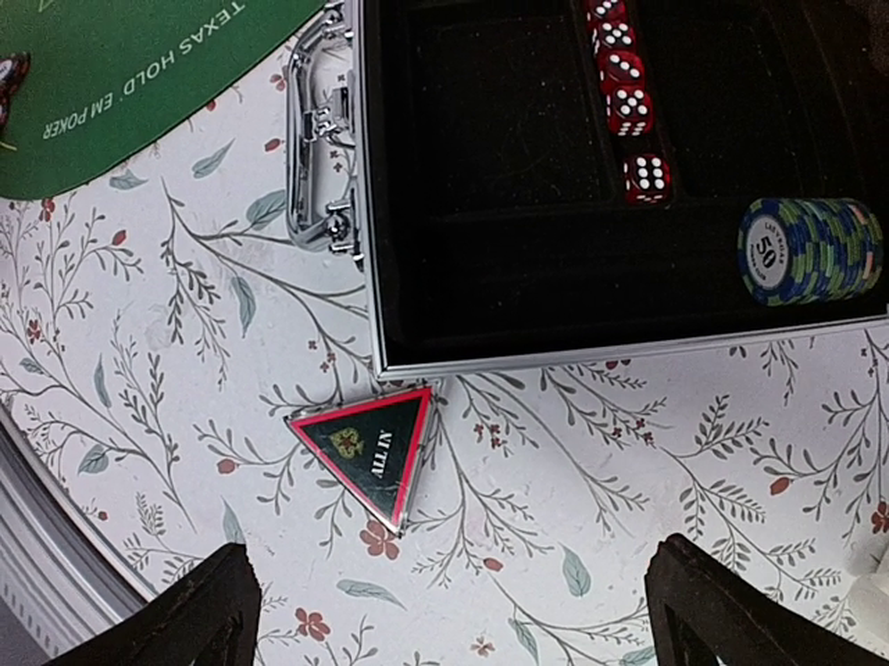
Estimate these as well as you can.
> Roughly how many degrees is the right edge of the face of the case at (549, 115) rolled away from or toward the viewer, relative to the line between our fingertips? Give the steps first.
Normal (right, down, forward): x=-0.13, y=-0.01, z=-0.99
Line between the fingertips: x=1.00, y=-0.02, z=-0.01
Result: Toward by 7°.
